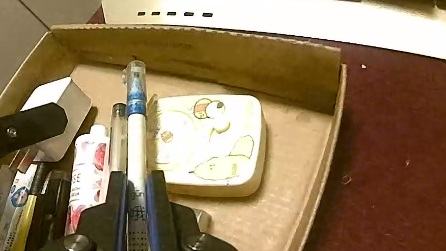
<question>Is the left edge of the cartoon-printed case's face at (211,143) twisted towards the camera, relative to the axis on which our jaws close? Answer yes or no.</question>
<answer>No.</answer>
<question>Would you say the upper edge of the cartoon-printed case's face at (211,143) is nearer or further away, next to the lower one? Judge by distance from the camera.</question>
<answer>Further away.</answer>
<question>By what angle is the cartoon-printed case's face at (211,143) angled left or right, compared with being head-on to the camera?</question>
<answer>19° left.</answer>
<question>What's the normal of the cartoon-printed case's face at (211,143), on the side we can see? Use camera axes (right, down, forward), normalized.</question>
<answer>(-0.27, -0.45, -0.85)</answer>
